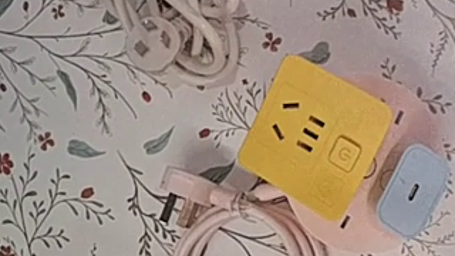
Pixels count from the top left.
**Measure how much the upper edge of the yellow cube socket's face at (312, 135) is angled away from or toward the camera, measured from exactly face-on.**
2° away from the camera

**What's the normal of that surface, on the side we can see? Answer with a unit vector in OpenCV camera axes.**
x=-0.24, y=-0.04, z=-0.97

